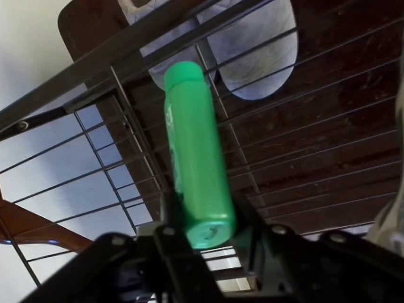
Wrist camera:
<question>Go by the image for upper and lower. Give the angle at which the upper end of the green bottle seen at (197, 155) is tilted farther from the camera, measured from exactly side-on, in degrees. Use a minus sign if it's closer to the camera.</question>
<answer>31</answer>
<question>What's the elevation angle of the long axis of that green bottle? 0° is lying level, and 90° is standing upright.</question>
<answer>47 deg.</answer>
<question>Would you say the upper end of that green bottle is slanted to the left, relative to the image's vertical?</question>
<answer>Yes.</answer>
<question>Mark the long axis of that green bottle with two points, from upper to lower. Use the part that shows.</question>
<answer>(180, 62) and (213, 247)</answer>
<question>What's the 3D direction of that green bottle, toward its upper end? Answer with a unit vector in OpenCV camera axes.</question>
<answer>x=-0.16, y=-0.86, z=0.49</answer>
